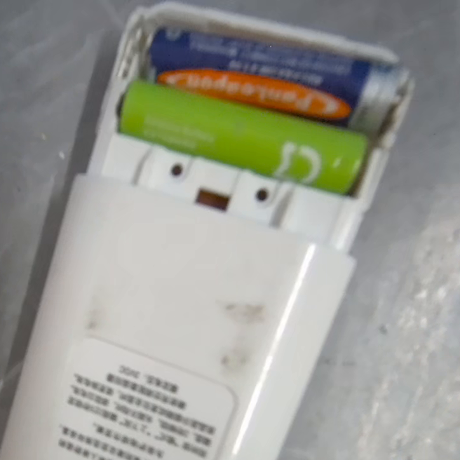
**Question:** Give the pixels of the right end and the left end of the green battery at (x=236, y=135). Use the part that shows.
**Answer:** (x=361, y=169) and (x=121, y=103)

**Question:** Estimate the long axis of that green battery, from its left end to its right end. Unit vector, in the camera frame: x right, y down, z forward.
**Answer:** x=0.95, y=0.32, z=0.00

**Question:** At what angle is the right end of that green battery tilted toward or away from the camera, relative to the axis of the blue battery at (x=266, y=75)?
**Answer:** 1 deg away

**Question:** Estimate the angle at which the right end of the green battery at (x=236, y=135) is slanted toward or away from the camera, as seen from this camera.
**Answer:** 3 deg toward

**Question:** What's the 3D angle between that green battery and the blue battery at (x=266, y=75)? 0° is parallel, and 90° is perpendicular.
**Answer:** 2 deg

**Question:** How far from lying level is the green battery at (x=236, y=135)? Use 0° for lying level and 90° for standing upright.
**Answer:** 1 deg

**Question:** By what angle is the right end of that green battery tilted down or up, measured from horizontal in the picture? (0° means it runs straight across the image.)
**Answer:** 15 deg down

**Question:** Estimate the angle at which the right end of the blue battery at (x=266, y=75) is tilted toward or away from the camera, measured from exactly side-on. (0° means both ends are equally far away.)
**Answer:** 3 deg toward

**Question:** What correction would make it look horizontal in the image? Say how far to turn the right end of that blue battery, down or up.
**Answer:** turn it 12 deg up

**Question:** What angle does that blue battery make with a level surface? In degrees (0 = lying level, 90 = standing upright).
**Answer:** 3 deg

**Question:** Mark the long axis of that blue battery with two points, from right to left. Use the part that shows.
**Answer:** (x=396, y=102) and (x=148, y=51)

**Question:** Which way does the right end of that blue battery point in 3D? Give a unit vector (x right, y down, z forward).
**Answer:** x=0.96, y=0.29, z=-0.03

